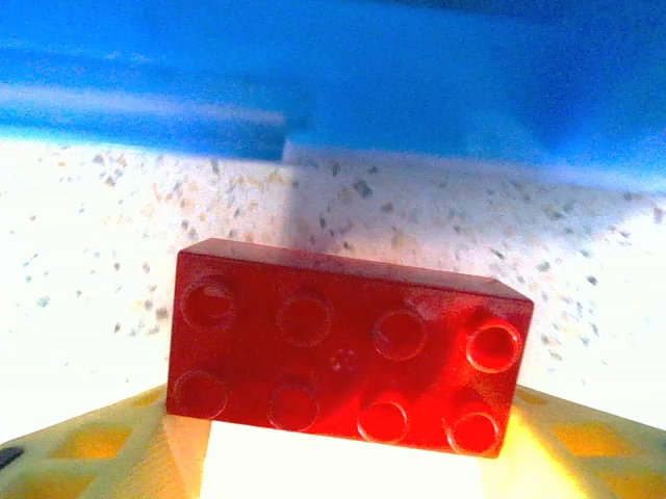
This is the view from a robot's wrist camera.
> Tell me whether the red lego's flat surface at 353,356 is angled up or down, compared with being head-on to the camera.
down
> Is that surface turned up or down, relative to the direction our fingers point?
up
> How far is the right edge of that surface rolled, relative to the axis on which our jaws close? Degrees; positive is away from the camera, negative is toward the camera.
-1
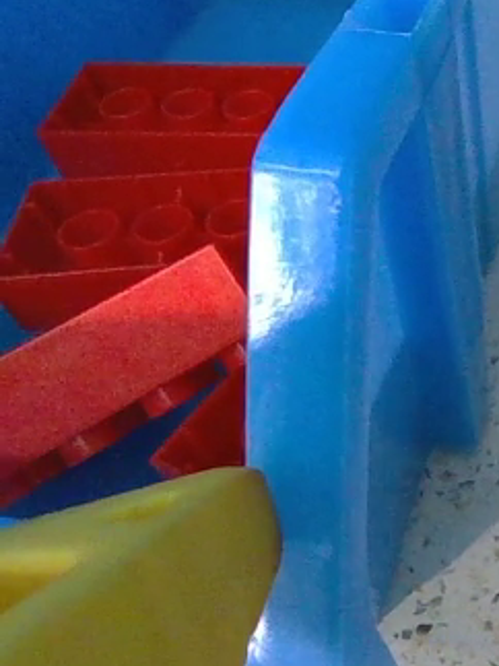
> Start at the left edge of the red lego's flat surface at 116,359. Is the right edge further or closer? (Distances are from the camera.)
closer
